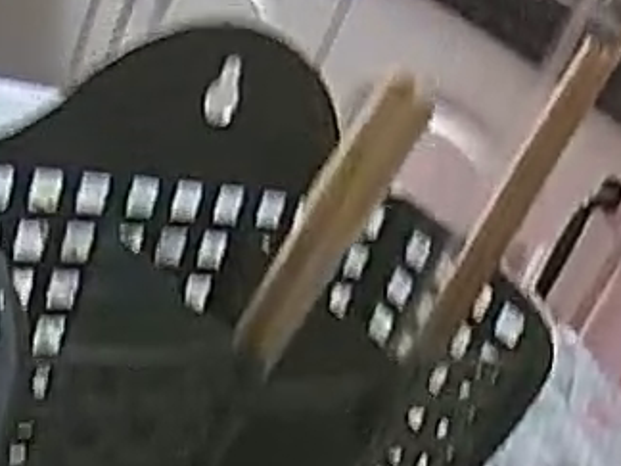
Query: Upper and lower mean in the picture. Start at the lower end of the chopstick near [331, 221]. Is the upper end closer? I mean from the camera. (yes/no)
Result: yes
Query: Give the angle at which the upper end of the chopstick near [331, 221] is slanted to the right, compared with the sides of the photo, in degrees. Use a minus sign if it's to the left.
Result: 31
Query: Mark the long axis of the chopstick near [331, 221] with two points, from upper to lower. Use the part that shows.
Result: [416, 78] and [245, 365]
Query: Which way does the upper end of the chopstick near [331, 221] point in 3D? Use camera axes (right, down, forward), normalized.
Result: [0.35, -0.60, -0.72]
